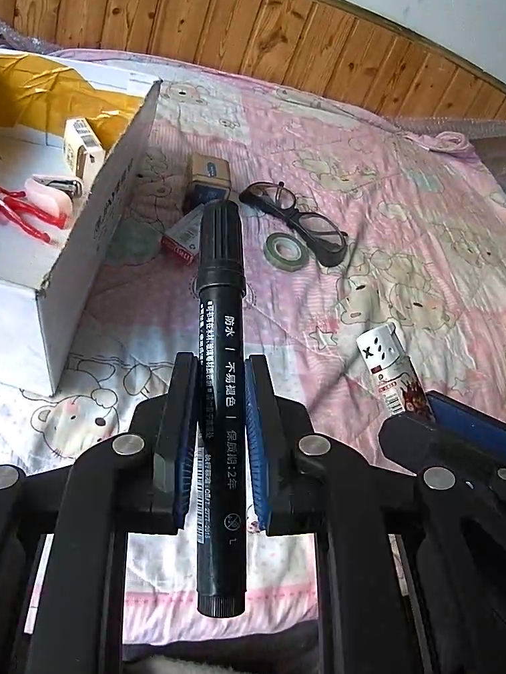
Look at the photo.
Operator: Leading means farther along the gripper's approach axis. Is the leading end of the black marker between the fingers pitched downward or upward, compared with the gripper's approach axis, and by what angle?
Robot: 47 degrees up
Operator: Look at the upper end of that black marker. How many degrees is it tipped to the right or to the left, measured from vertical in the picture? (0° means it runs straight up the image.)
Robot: 1 degree left
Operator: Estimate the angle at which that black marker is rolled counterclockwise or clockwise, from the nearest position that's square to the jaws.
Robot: 1 degree CCW
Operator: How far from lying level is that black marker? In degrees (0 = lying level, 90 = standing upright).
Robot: 16 degrees
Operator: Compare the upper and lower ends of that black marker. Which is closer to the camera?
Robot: lower
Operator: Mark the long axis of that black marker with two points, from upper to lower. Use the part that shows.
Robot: (x=219, y=199) and (x=223, y=618)
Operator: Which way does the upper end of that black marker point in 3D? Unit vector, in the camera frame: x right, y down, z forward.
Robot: [-0.04, -0.96, 0.28]
